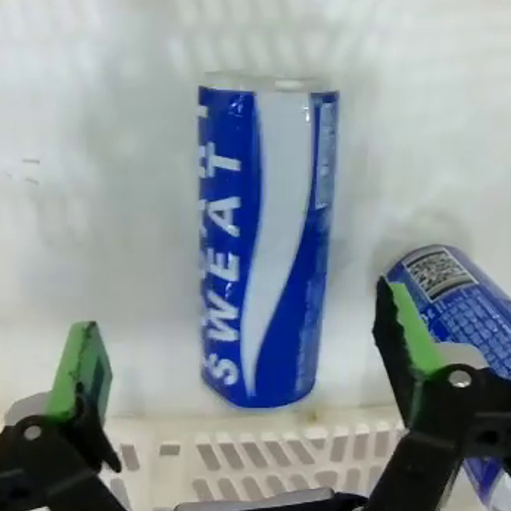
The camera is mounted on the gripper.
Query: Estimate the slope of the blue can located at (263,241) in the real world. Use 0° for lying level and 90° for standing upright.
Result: 2°
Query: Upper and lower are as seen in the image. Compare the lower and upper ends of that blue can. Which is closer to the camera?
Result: Upper
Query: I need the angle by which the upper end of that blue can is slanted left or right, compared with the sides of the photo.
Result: Right by 3°
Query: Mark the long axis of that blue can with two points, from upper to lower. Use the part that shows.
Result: (269,74) and (254,408)
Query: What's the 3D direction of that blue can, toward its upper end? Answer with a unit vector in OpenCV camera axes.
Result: x=0.03, y=-0.90, z=-0.43
